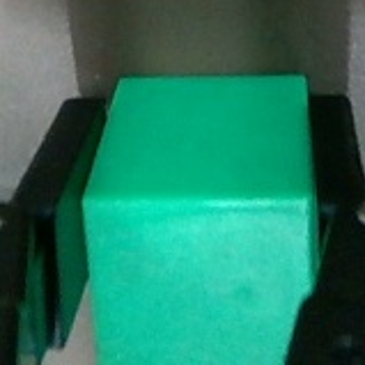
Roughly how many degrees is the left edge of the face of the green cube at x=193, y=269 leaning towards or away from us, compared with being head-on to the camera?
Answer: Away by 6°.
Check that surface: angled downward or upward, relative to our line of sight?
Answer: Down.
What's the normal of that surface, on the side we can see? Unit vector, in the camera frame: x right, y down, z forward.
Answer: (-0.09, 0.54, -0.84)
